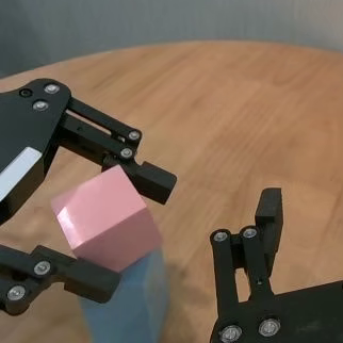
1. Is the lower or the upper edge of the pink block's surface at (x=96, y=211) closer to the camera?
lower
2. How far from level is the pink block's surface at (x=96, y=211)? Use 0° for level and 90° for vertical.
12°
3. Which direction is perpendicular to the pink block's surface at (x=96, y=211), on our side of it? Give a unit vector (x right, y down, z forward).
[-0.24, -0.61, -0.76]
